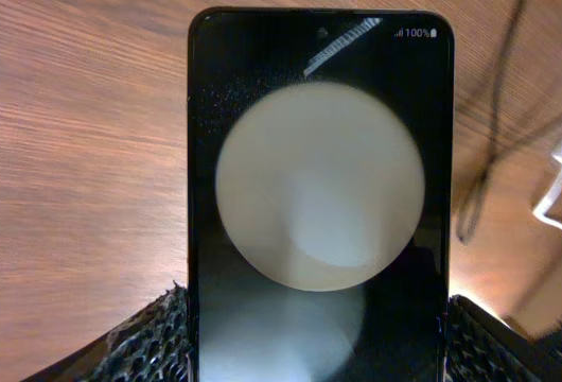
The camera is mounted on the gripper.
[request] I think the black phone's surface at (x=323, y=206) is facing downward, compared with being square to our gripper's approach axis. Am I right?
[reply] no
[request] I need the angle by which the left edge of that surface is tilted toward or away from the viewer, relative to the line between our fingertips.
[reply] 3° toward the viewer
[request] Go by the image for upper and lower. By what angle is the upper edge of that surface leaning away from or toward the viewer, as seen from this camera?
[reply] 8° toward the viewer
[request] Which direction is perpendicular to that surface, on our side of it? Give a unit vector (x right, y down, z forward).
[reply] [-0.06, 0.09, -0.99]
